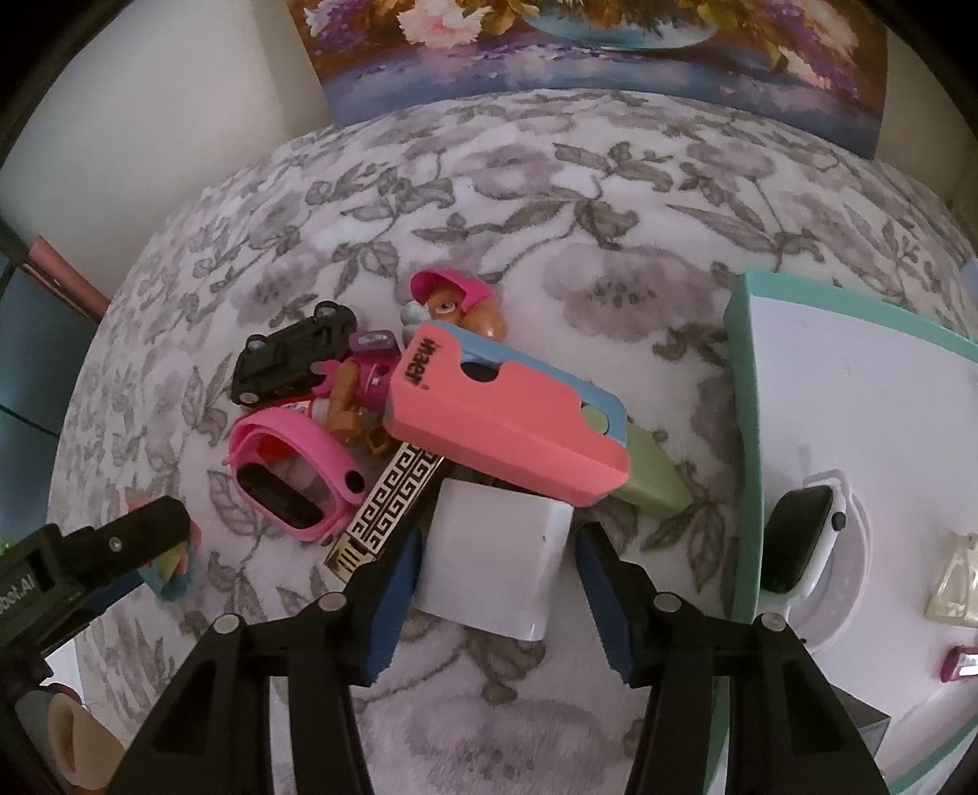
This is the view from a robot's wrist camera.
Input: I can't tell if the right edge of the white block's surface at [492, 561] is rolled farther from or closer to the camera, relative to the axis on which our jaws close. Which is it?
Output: Closer
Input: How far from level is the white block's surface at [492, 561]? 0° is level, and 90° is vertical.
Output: 4 deg
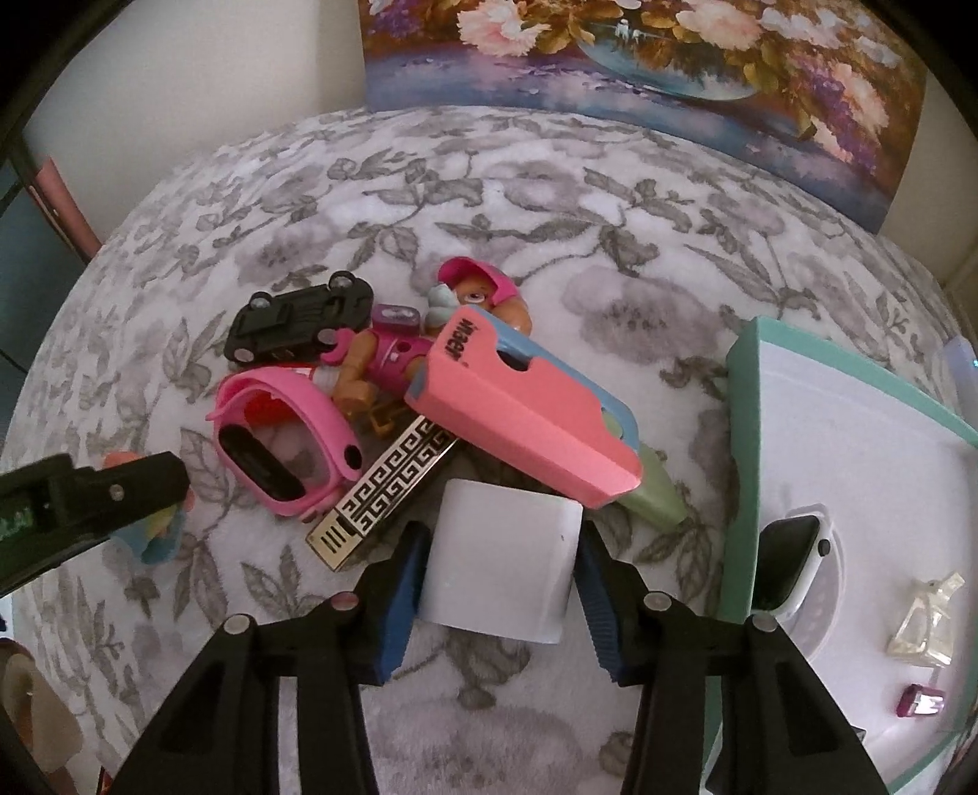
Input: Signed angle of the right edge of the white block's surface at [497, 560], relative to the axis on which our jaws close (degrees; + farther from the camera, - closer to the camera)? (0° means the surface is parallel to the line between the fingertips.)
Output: -2
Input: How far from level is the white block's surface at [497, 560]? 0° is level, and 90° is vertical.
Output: 2 deg
